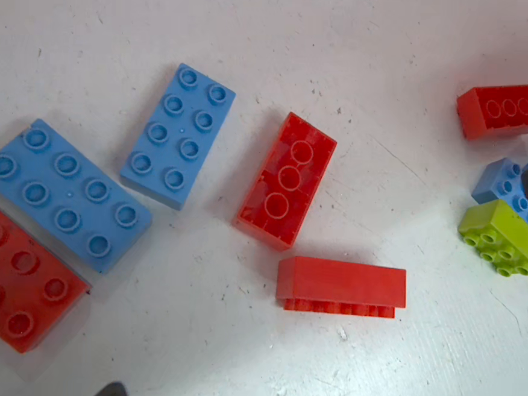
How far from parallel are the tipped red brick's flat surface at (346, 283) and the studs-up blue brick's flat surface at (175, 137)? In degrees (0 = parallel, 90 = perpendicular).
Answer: 3 deg
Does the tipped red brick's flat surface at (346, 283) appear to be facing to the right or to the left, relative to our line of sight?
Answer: Right
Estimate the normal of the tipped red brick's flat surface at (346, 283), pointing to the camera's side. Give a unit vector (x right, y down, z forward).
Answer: x=0.25, y=-0.22, z=-0.94
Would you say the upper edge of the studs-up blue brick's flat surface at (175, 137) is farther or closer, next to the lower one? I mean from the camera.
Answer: Farther
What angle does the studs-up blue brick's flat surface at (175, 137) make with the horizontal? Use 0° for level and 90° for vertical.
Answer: 3 deg
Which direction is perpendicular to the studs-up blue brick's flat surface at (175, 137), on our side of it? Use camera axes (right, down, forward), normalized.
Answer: x=0.29, y=-0.21, z=-0.93
